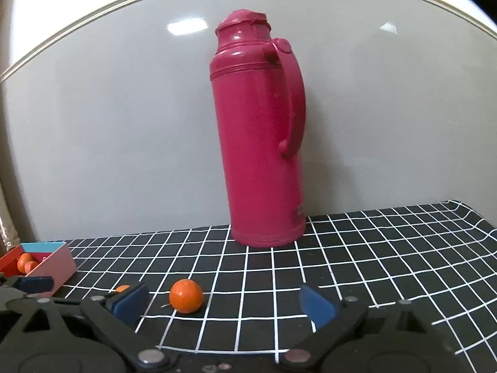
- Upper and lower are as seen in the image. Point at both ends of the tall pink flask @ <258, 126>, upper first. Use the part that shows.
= <247, 9> and <263, 247>
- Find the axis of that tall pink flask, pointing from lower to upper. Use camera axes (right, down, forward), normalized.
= (-0.05, -0.96, -0.28)
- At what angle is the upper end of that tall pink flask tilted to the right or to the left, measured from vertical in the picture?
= to the left by 4 degrees
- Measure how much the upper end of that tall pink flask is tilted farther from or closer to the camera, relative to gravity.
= closer to the camera by 1 degree
